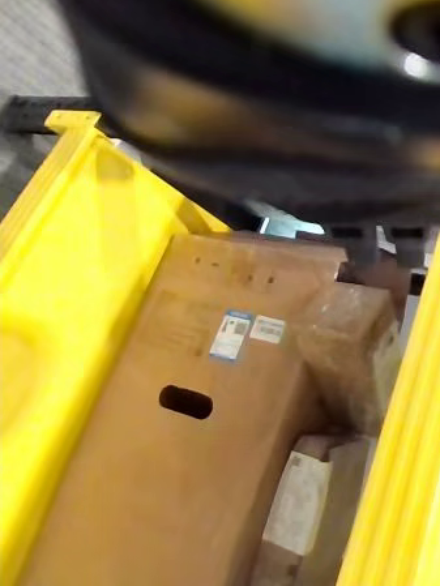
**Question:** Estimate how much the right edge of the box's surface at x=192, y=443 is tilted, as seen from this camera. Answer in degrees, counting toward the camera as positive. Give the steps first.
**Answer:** Normal (right, down, forward): (-0.69, -0.33, -0.65)
Result: 47

